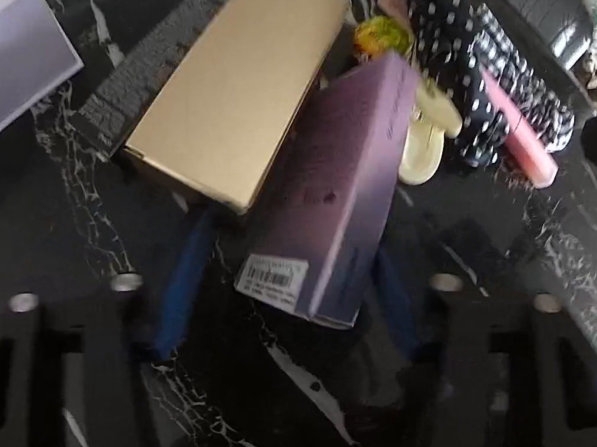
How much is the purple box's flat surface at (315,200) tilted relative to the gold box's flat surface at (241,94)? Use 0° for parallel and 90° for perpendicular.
63 degrees.
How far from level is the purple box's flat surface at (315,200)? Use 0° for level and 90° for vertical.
63 degrees.
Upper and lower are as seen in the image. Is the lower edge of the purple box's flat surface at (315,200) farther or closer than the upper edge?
Closer.
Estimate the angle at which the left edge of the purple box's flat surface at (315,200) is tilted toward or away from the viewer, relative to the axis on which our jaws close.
53 degrees away.
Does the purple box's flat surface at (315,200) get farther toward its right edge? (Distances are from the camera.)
No.
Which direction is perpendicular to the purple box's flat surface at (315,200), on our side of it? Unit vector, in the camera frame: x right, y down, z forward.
[-0.77, -0.35, -0.54]
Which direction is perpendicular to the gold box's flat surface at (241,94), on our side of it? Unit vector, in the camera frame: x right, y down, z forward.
[0.17, -0.15, -0.97]
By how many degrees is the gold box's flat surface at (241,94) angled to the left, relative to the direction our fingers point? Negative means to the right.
-8
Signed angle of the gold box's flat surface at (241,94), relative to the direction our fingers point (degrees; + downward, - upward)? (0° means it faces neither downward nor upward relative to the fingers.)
-41
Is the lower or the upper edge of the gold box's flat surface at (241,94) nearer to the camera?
Lower.
